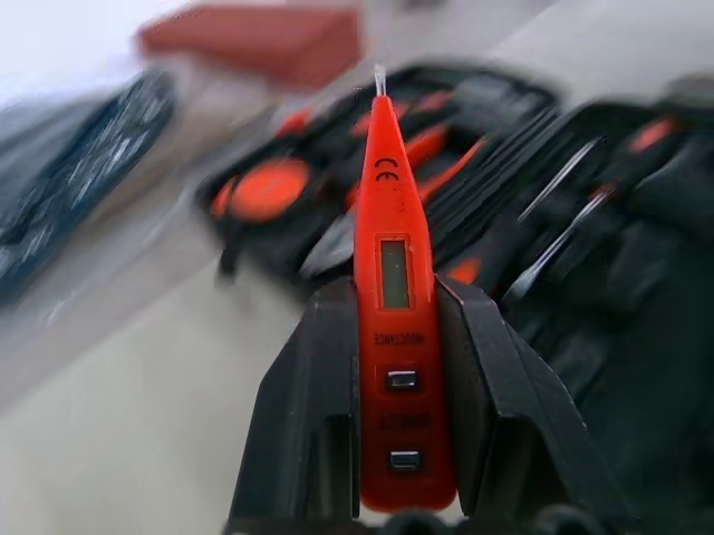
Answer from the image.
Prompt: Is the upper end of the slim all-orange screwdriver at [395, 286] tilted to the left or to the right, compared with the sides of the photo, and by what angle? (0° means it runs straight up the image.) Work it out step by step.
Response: Ends: upper [378, 70]; lower [412, 510]
Result: 4 degrees left

